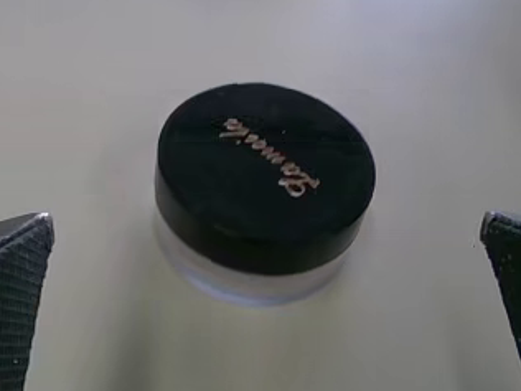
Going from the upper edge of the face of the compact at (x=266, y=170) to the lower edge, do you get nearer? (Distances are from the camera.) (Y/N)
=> Y
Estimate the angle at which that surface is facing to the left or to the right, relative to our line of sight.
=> right by 8°
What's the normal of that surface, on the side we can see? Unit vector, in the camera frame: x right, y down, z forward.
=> [0.10, -0.60, -0.79]
